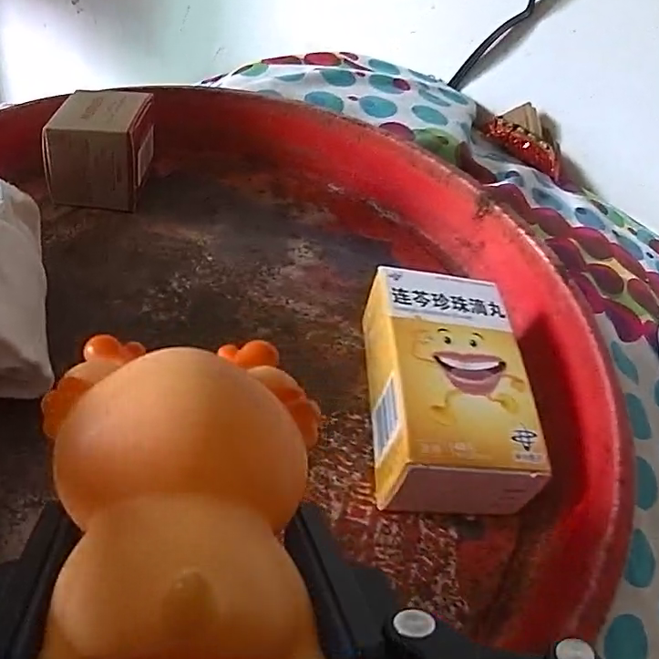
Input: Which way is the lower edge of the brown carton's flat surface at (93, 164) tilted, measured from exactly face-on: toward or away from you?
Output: Away.
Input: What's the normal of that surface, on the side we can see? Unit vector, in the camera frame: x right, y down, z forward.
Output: [-0.02, 0.72, -0.70]
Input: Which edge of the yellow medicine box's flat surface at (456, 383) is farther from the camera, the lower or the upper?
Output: The upper edge.
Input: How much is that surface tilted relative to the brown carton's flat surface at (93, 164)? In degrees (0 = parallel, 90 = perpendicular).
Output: 90°.
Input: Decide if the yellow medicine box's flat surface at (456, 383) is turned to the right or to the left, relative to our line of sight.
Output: Right.
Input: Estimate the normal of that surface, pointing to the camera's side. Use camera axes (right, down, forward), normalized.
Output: [0.19, -0.68, -0.71]
